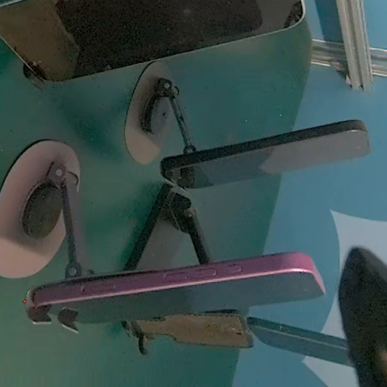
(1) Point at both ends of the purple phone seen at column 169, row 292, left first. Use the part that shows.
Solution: column 25, row 308 and column 320, row 275
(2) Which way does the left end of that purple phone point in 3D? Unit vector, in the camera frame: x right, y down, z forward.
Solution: (-0.96, 0.18, 0.20)
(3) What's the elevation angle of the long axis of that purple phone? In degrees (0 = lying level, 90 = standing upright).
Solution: 62°
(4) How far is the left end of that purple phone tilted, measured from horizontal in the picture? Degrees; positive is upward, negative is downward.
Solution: -6
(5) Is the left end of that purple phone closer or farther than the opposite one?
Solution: farther
